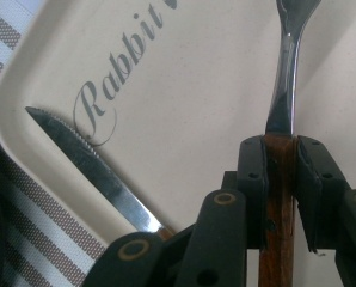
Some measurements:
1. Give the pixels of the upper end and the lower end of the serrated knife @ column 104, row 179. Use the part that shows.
column 32, row 104 and column 165, row 242
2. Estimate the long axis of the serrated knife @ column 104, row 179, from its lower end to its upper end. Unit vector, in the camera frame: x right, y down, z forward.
[-0.67, -0.70, 0.24]
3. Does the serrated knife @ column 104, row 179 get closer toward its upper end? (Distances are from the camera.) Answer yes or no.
No
